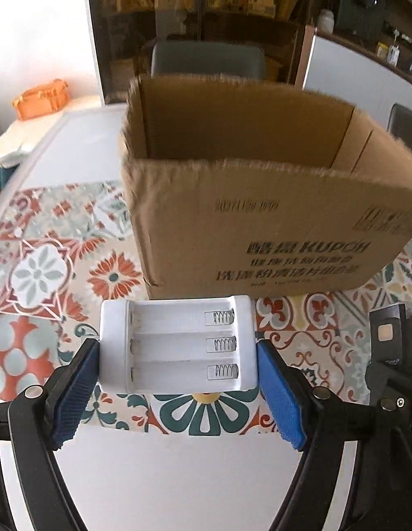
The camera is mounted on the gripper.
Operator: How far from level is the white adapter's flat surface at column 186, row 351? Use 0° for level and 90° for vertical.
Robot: 9°
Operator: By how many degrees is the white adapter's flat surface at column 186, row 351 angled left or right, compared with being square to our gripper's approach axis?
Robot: left by 5°
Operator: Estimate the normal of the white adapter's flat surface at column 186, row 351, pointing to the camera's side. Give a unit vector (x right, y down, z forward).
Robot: (0.05, -0.39, -0.92)
